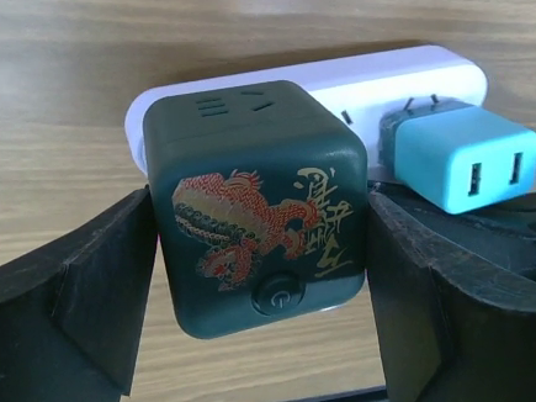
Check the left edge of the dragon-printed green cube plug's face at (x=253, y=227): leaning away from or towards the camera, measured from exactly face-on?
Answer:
Towards
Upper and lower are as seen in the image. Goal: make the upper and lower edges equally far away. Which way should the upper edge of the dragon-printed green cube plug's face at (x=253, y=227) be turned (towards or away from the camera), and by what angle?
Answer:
Turn it away from the camera by 28 deg
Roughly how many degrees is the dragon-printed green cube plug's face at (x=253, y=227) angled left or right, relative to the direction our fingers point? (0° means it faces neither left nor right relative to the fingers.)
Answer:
Right by 19 deg
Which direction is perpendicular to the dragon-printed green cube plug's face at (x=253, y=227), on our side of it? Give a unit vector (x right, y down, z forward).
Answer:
[0.26, 0.40, -0.88]
